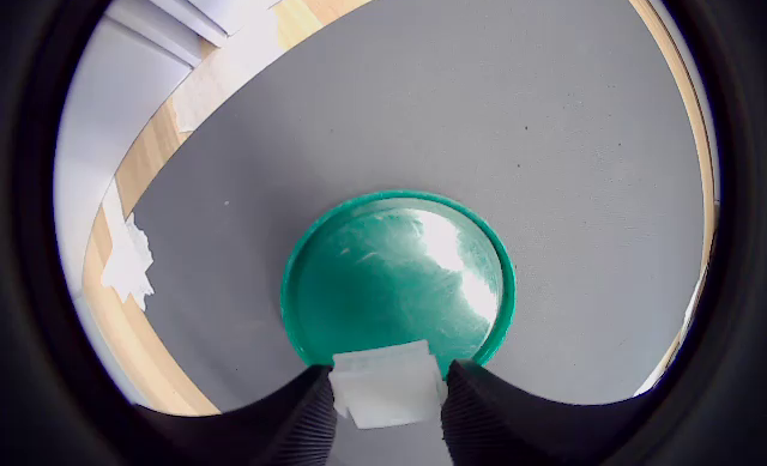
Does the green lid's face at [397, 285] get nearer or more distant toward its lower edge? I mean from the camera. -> More distant
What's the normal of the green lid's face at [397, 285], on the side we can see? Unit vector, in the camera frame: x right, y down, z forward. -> x=-0.03, y=0.14, z=-0.99
